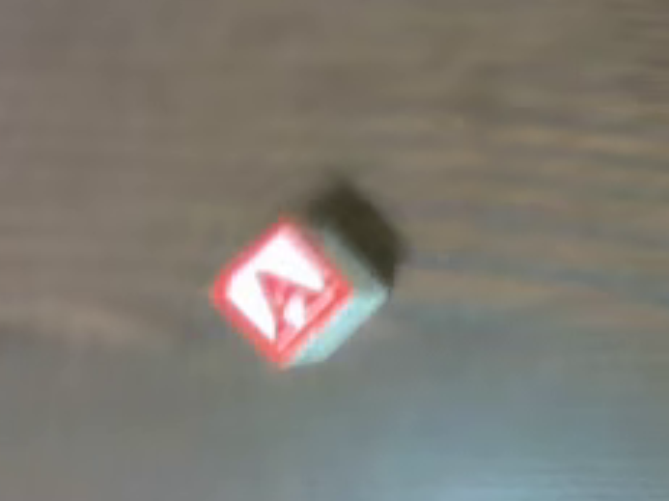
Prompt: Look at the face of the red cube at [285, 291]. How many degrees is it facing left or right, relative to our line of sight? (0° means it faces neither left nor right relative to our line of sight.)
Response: 26 degrees left.

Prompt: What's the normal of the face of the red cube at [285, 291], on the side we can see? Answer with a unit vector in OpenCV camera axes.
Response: [-0.41, -0.03, -0.91]

